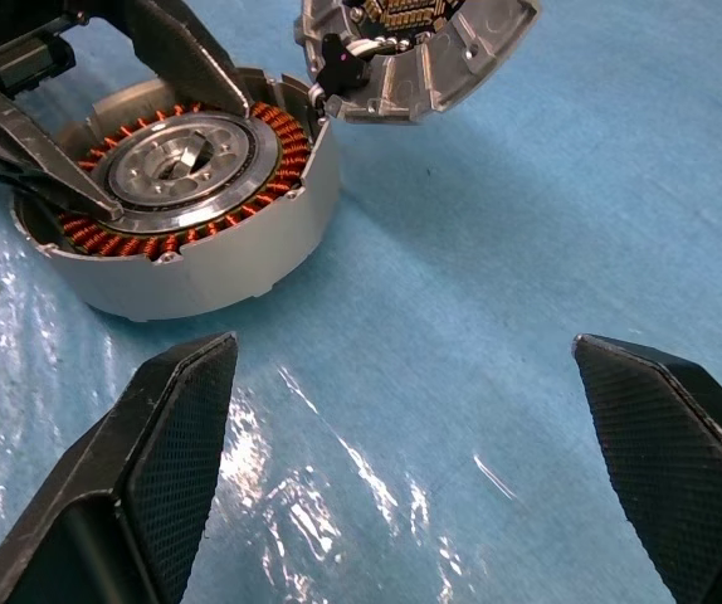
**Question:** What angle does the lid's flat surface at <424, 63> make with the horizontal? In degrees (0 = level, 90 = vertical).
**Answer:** 51 degrees

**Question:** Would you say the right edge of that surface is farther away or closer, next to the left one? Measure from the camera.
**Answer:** closer

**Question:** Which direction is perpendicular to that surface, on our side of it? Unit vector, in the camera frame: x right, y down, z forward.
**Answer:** [-0.62, 0.08, -0.78]

